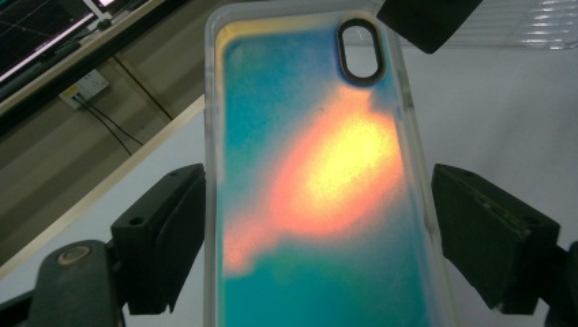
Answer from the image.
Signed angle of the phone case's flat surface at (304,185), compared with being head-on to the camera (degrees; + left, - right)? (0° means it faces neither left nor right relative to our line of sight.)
-3
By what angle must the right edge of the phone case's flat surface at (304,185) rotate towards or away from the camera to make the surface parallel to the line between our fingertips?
0°
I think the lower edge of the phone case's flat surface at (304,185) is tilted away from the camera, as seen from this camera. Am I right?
No
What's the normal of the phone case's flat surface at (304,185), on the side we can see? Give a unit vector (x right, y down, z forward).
(0.00, -0.25, -0.97)
